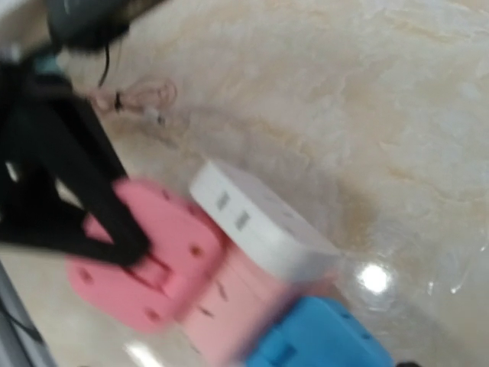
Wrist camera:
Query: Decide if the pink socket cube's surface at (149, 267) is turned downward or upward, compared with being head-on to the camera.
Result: downward
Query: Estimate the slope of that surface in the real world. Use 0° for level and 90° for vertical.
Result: 46 deg
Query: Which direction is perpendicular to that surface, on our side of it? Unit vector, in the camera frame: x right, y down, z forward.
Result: x=-0.03, y=0.25, z=-0.97
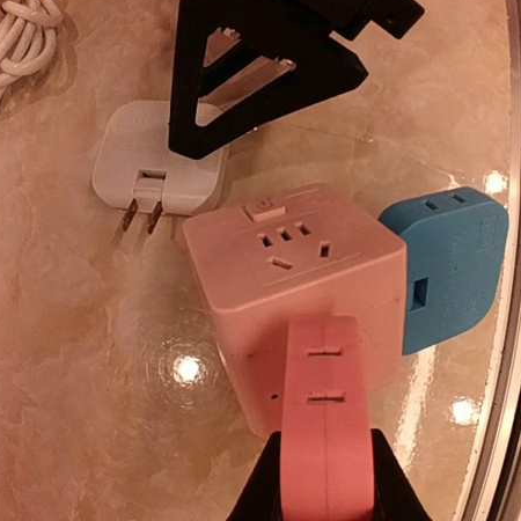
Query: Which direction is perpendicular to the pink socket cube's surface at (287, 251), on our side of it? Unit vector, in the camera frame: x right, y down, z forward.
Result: x=-0.15, y=-0.80, z=-0.58
